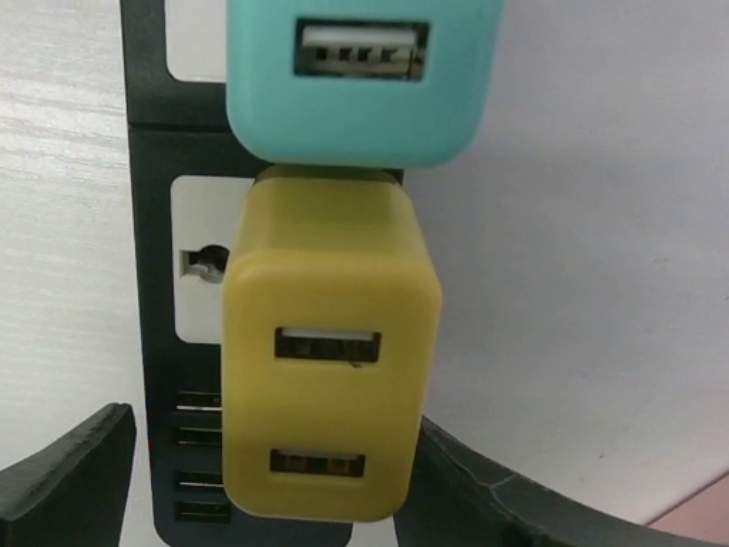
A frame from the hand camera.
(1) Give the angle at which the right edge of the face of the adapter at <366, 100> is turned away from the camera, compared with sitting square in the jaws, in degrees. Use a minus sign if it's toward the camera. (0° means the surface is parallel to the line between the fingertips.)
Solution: -4
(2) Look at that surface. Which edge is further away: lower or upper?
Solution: lower
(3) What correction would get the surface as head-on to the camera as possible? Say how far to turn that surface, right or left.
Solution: turn it left by 4°
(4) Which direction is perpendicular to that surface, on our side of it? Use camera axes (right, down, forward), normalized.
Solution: x=0.07, y=0.40, z=-0.91
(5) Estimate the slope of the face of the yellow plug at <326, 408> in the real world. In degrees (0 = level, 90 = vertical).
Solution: 2°
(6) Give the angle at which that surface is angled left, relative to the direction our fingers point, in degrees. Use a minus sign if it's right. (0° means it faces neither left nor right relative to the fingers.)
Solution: 5
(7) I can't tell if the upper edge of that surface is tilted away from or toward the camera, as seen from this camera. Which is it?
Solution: toward
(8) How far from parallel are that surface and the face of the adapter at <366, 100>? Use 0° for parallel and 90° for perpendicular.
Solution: 2°
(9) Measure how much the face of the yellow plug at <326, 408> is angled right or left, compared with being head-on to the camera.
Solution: right by 1°
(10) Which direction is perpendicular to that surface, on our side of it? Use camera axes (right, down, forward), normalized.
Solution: x=0.07, y=0.37, z=-0.93
